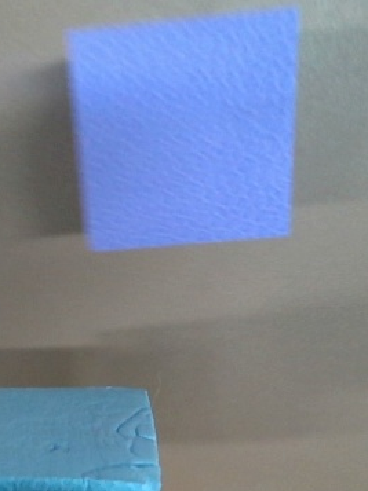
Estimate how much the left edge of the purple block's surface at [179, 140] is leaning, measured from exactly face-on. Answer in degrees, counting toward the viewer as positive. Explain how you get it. Normal (right, down, forward): x=0.03, y=0.29, z=-0.96
Result: 1
